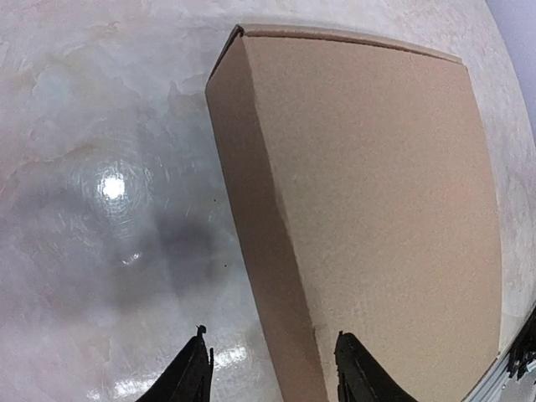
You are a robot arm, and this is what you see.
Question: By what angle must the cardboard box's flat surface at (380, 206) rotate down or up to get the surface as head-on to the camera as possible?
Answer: turn it down by 3°

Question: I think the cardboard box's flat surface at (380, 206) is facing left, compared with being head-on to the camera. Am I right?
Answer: no

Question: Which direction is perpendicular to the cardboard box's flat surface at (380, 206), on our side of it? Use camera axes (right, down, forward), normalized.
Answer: [0.39, -0.05, -0.92]

